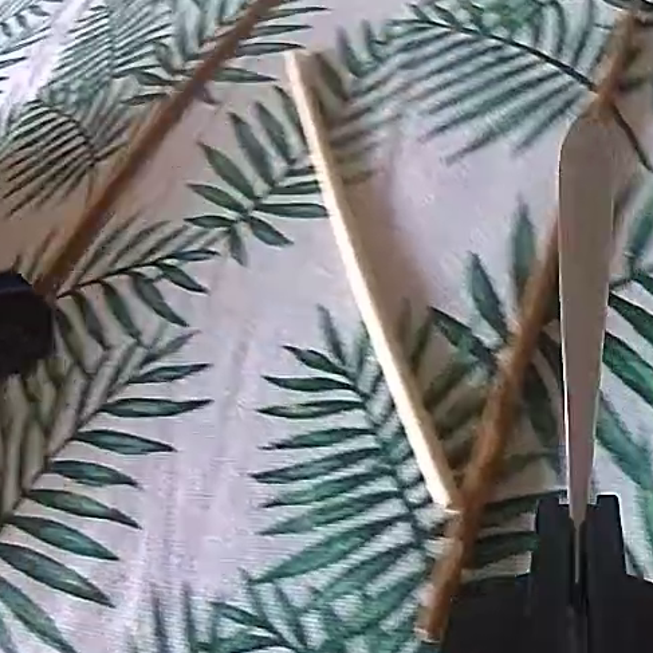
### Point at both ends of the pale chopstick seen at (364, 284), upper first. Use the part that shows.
(288, 53) and (451, 511)

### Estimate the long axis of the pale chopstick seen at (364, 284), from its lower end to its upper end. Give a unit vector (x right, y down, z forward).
(-0.23, -0.73, 0.64)

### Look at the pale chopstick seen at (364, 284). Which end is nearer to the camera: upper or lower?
lower

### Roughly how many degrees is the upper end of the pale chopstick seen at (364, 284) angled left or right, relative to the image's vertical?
left by 20 degrees

